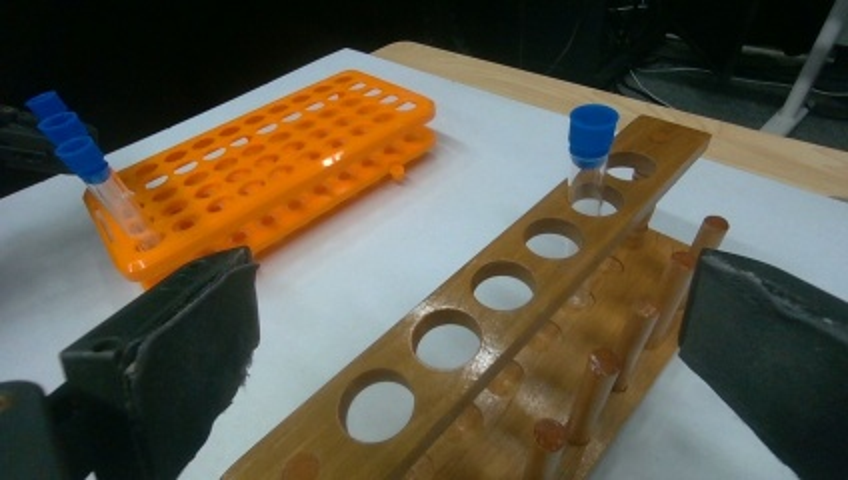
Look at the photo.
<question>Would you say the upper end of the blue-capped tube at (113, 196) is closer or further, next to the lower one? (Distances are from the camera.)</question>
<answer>closer</answer>
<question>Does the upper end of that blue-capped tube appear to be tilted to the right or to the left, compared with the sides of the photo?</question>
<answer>to the left</answer>
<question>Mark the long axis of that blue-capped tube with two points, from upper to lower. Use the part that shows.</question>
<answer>(69, 140) and (153, 246)</answer>
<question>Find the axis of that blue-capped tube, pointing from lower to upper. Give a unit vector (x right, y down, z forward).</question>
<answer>(-0.01, -0.64, -0.77)</answer>
